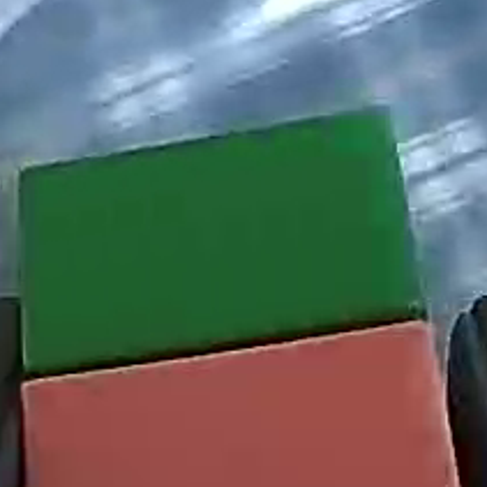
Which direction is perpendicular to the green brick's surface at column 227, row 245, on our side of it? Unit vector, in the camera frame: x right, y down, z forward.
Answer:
[-0.13, -0.48, -0.87]
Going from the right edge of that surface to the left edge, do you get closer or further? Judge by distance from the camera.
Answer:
further
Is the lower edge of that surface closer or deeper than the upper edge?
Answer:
closer
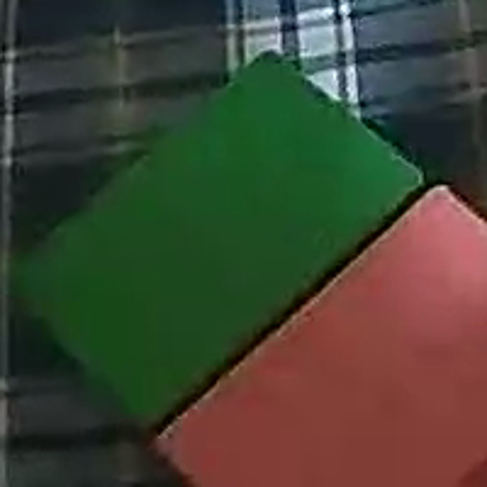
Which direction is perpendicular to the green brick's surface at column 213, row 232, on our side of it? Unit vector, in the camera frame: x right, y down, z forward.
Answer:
[-0.18, -0.39, -0.91]
